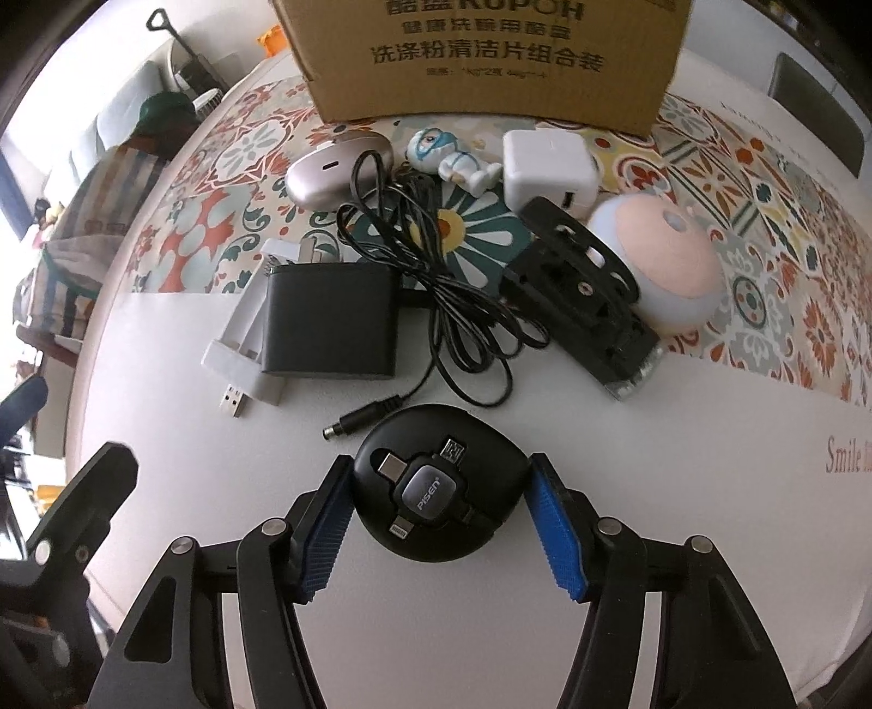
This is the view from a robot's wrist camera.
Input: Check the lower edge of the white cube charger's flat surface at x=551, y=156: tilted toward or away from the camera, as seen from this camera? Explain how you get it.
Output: Normal (right, down, forward): [-0.18, -0.27, -0.95]
Result: toward the camera
